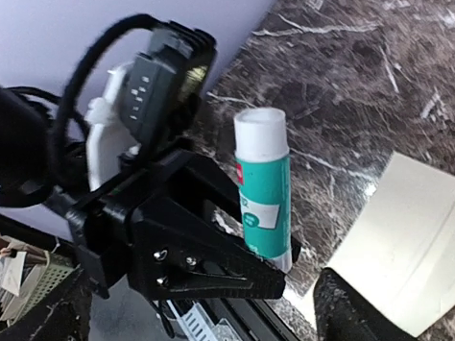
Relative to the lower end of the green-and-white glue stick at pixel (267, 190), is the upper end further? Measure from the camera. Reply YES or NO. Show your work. Ends: upper (257, 108); lower (273, 272)
Axis, lower to upper (right, down, forward): (-0.14, -0.90, -0.41)
Result: NO
